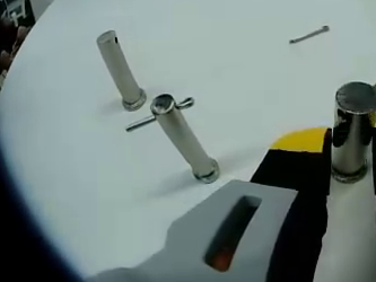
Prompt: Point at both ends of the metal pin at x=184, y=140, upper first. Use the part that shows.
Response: x=157, y=96 and x=215, y=180

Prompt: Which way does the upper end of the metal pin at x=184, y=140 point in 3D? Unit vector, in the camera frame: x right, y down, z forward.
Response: [-0.38, -0.55, -0.74]

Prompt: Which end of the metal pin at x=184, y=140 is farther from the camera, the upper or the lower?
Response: lower

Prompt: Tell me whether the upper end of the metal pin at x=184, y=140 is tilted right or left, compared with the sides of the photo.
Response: left

